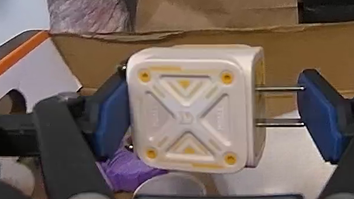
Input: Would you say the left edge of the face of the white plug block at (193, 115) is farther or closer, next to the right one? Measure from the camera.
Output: farther
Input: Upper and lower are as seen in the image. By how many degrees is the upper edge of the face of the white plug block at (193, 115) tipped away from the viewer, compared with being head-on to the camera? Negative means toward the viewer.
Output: -19
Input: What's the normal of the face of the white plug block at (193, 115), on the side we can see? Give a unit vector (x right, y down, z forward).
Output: (-0.30, 0.27, -0.91)
